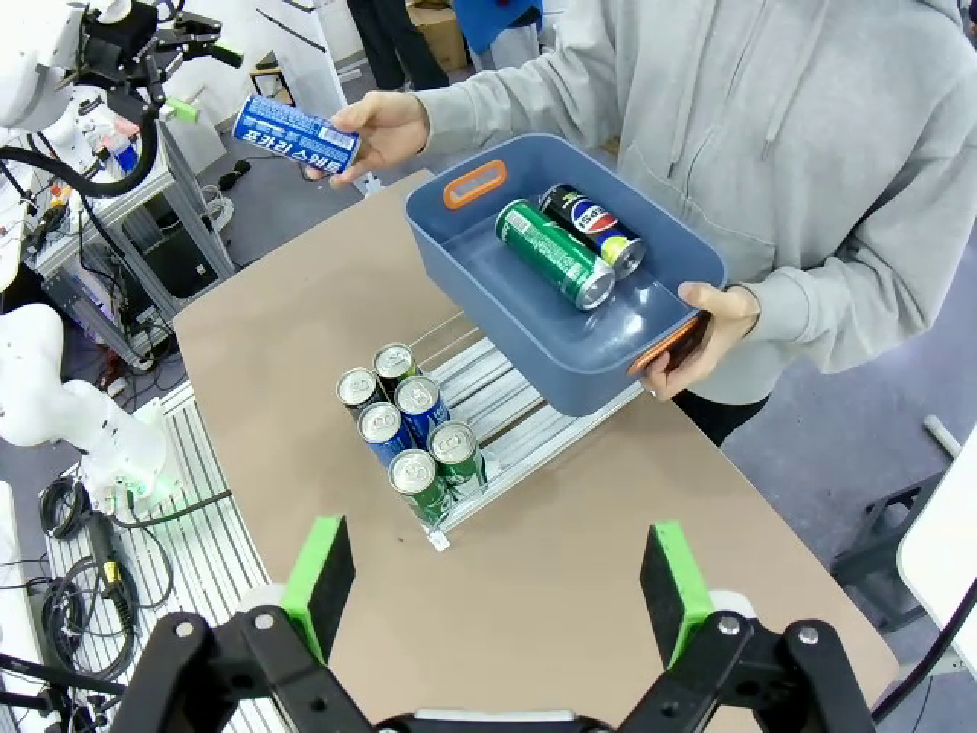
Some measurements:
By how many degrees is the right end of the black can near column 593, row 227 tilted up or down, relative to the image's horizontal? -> 37 degrees down.
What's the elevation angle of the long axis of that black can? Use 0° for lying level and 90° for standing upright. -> 3 degrees.
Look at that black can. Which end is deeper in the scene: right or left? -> Left.
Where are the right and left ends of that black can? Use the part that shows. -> column 640, row 263 and column 546, row 191
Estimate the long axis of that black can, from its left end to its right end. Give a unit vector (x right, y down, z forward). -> x=0.63, y=0.65, z=-0.42
